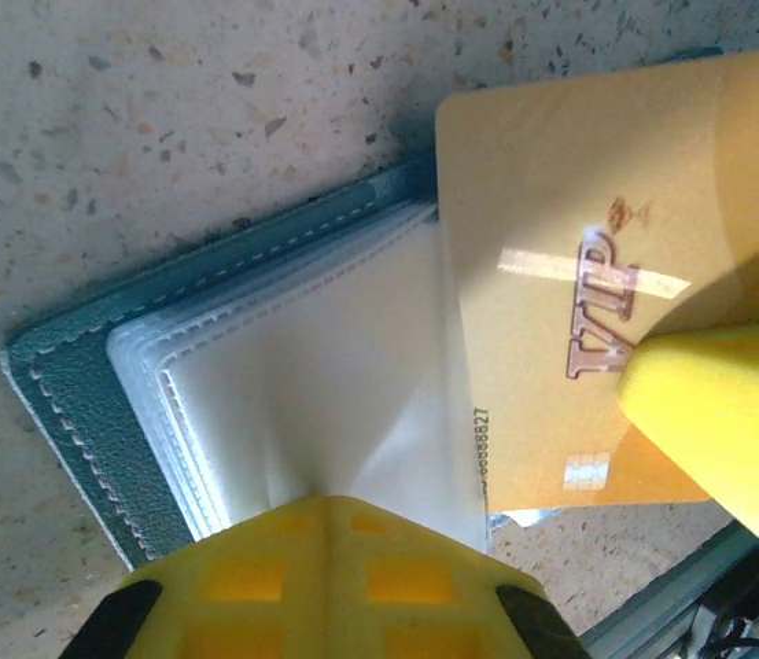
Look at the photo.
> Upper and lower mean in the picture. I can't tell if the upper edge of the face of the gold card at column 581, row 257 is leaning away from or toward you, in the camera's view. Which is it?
toward
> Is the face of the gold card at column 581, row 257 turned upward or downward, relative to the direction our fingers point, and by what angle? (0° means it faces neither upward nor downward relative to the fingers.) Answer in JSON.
{"direction": "down", "degrees": 1}
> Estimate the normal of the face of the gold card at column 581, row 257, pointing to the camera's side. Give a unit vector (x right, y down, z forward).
(0.03, 0.47, -0.88)
